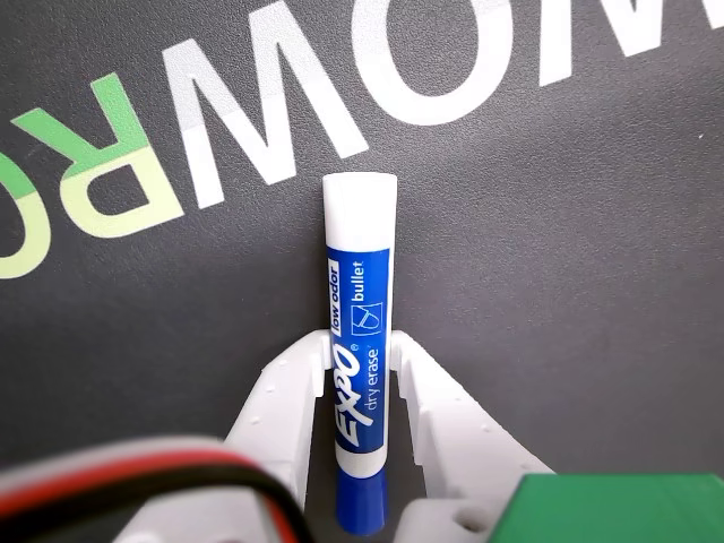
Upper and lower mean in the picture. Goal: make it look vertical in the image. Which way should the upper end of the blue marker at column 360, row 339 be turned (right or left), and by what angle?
0°
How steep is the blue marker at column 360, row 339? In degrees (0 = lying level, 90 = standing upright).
3°
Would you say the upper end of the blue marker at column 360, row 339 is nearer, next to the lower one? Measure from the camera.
yes
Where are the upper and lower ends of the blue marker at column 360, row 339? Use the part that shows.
column 361, row 172 and column 358, row 534
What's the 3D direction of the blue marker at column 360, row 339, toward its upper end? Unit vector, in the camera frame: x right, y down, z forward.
(0.01, -0.93, -0.37)
